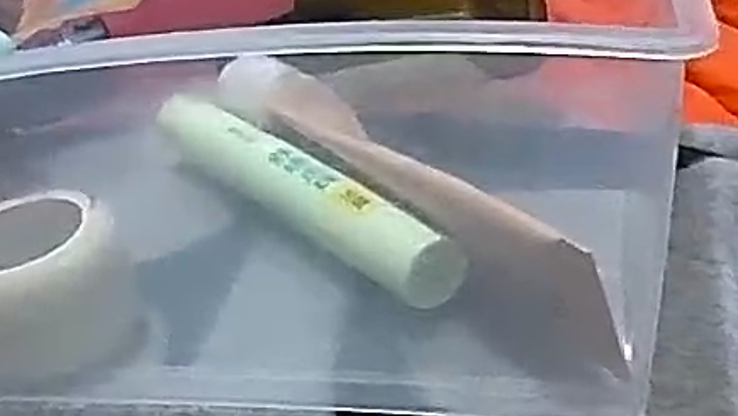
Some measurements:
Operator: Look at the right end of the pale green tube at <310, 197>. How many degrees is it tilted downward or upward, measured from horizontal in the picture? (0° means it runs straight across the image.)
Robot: 31° down
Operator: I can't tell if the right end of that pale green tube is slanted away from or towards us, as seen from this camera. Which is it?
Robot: Away
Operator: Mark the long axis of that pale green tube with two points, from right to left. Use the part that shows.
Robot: <457, 290> and <160, 110>
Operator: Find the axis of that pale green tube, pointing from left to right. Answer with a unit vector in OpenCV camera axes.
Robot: [0.83, 0.53, 0.20]
